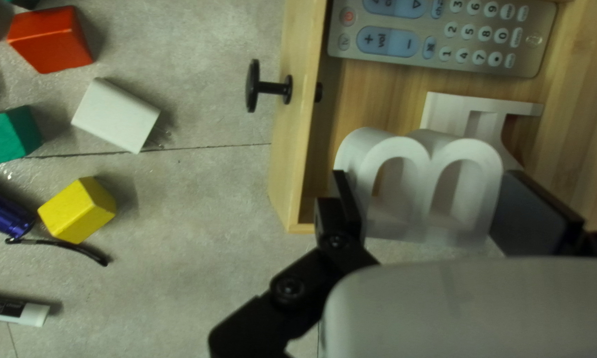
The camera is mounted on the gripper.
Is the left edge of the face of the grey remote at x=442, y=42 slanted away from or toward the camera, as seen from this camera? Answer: toward
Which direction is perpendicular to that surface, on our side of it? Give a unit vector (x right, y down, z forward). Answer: (0.18, 0.30, -0.94)
